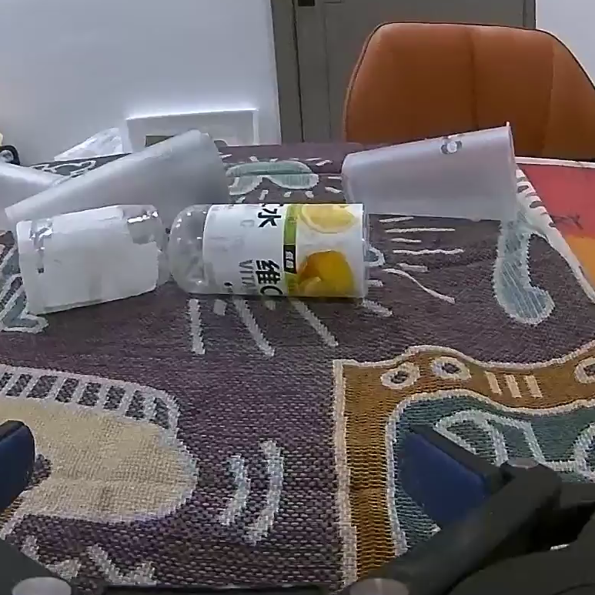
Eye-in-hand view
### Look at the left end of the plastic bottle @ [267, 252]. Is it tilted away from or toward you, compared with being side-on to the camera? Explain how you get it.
Ends: left [168, 254]; right [367, 250]
Axis, right to left (right, down, forward): [-0.99, 0.00, 0.15]
Result: Away

